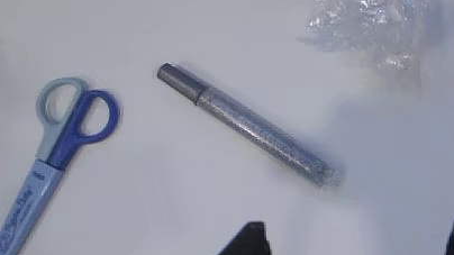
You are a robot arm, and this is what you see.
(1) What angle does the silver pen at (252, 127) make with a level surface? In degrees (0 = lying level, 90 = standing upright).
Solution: 1°.
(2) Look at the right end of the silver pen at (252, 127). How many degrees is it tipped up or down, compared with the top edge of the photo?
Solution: 34° down.
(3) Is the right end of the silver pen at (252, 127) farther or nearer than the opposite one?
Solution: Nearer.
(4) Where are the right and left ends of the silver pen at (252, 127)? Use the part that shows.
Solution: (337, 184) and (161, 67)
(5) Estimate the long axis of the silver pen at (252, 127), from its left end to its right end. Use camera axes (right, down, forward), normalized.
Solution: (0.77, 0.53, -0.35)
